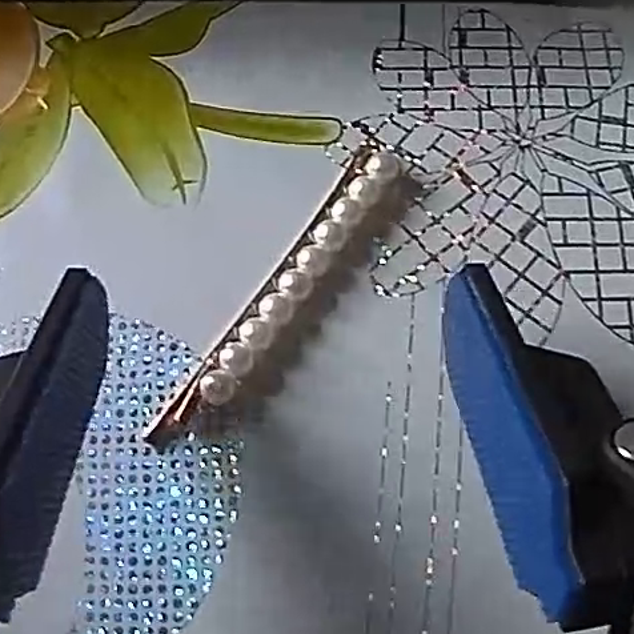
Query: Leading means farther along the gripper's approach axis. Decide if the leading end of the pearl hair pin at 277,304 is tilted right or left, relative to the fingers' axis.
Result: Right.
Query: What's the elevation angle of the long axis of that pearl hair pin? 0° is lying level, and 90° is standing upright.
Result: 1 degree.
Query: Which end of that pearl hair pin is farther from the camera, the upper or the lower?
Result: Upper.
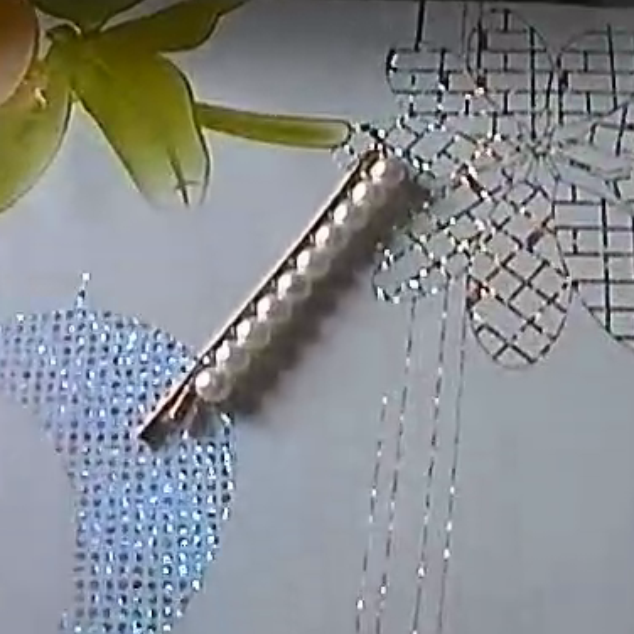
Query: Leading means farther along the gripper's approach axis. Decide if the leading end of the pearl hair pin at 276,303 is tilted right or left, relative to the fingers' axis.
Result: Right.
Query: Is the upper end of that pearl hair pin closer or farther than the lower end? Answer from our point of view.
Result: Farther.
